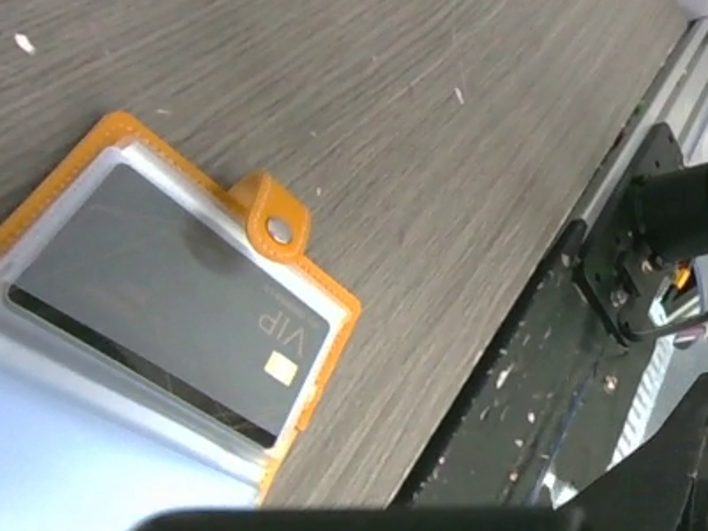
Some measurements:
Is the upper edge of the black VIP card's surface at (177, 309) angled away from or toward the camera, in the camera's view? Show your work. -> Normal (right, down, forward): x=0.68, y=-0.22, z=-0.70
Result: away from the camera
